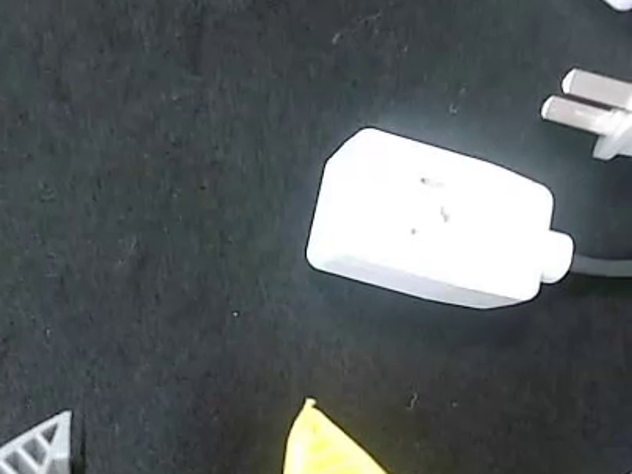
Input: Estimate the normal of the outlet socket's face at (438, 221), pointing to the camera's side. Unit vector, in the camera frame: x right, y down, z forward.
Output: [0.37, -0.18, -0.91]
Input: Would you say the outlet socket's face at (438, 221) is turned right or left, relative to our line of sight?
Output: right
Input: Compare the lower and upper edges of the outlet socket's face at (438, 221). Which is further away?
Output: the upper edge
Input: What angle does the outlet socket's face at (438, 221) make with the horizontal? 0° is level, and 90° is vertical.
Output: 10 degrees
